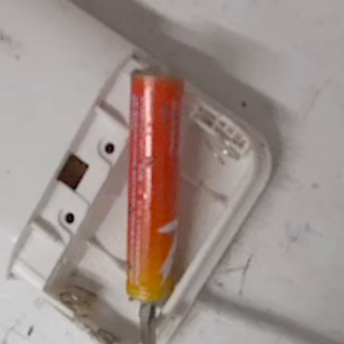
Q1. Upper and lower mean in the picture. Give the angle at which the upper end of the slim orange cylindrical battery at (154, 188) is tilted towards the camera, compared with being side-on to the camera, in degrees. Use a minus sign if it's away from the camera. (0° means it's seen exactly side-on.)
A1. 7

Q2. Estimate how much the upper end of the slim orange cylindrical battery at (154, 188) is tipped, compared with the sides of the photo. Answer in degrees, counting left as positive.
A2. -2

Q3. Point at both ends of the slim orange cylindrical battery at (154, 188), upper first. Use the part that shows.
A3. (157, 70) and (150, 303)

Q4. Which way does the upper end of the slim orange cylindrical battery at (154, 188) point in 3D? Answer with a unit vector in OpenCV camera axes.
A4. (0.03, -0.99, -0.10)

